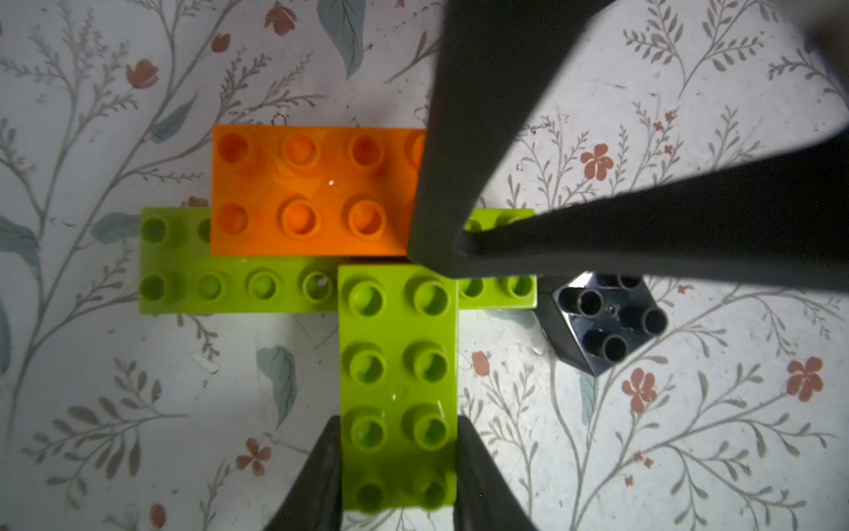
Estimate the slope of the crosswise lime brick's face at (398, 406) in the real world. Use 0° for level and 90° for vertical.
1 degree.
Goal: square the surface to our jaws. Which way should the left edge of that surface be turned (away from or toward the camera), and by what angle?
Turn it away from the camera by 3 degrees.
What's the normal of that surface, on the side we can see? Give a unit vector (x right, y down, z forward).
x=0.12, y=0.00, z=-0.99
